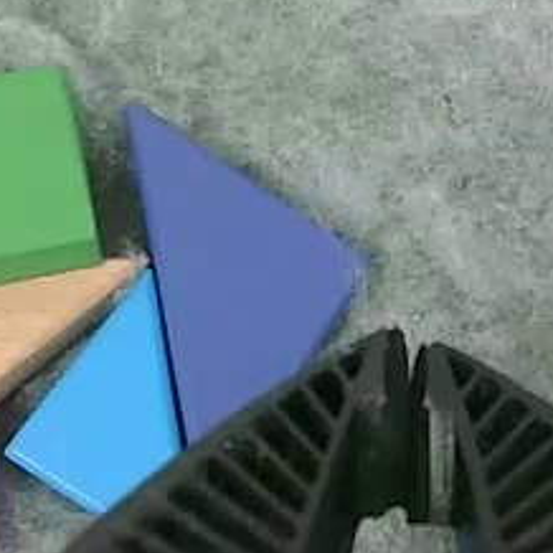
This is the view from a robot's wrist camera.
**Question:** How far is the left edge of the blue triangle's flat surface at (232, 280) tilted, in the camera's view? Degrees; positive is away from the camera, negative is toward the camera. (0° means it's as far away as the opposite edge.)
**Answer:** 0

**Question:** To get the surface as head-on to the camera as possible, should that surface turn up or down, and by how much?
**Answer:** Turn it 16° down

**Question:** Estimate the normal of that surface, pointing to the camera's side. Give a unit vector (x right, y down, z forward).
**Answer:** x=0.04, y=-0.27, z=-0.96

